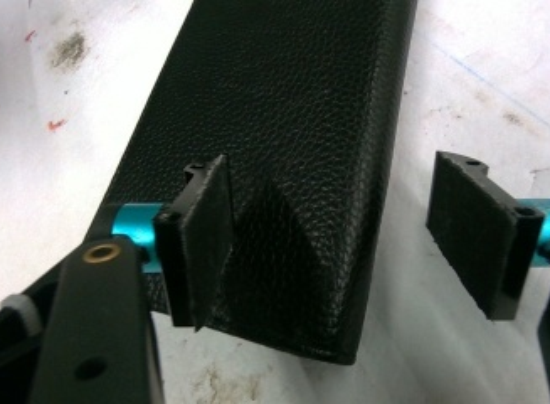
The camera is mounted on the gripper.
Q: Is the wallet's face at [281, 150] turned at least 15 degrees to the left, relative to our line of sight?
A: yes
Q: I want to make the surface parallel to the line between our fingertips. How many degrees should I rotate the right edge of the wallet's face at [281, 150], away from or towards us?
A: turn it 20 degrees away from us
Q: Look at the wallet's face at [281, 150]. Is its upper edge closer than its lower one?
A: no
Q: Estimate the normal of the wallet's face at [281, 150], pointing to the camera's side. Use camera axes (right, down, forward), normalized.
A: [-0.40, -0.36, -0.84]
